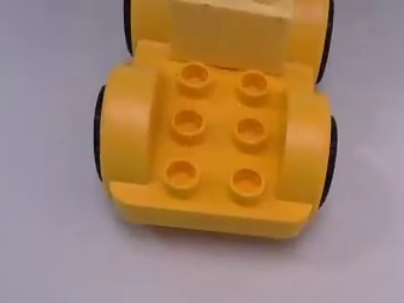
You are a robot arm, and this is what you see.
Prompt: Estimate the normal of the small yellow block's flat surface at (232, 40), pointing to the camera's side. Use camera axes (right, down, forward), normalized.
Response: x=-0.13, y=0.71, z=-0.70

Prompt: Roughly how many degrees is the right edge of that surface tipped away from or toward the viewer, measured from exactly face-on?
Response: Toward by 7°

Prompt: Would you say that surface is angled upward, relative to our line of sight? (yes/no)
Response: No

